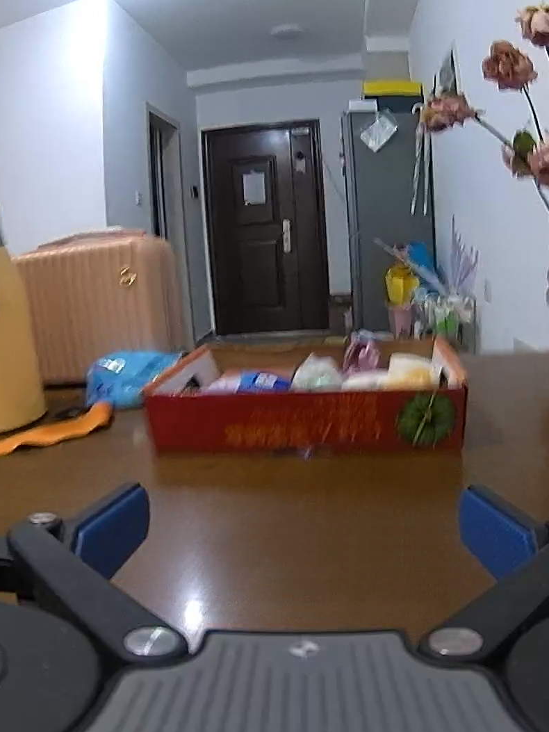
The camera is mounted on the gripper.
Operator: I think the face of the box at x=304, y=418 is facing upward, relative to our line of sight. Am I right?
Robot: no
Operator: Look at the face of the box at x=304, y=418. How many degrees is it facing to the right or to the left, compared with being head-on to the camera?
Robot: 7° left
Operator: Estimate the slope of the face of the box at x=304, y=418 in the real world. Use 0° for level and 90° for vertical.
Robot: 87°
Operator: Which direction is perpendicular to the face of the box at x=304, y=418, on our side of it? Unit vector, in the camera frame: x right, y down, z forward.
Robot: [-0.17, 0.29, -0.94]
